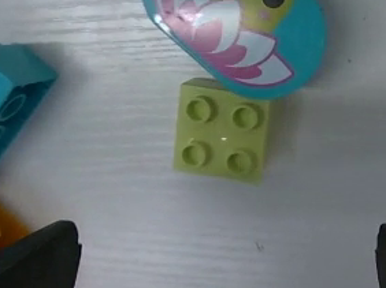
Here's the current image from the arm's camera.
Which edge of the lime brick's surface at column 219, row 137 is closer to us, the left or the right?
right
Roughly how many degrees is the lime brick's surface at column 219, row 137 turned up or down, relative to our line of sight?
12 degrees down
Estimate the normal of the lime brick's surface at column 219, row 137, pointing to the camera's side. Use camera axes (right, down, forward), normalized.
x=-0.22, y=0.21, z=-0.95
